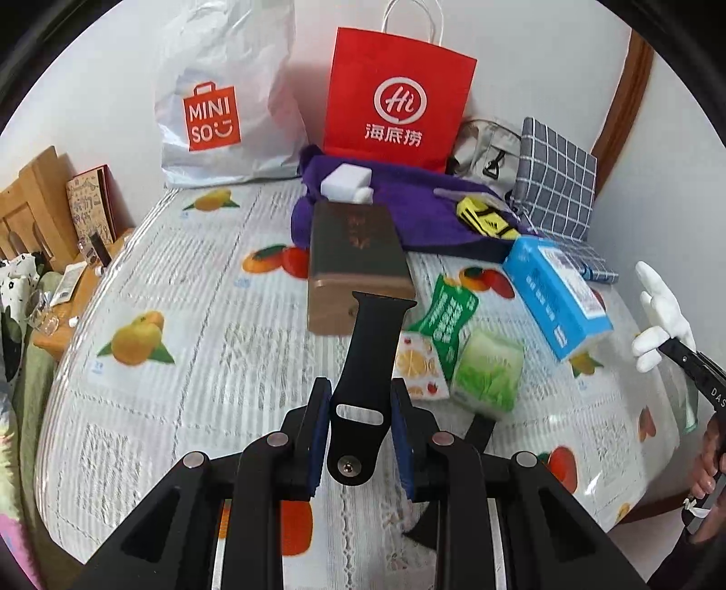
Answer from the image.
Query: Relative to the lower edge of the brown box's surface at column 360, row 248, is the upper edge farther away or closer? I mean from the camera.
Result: Farther away
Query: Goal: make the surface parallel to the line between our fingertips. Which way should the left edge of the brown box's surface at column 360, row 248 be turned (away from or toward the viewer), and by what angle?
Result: Turn it away from the viewer by 7°
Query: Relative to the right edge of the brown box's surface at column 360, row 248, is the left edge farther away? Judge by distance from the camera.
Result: No
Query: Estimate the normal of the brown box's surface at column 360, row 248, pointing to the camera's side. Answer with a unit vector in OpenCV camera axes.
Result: [0.16, -0.67, -0.73]
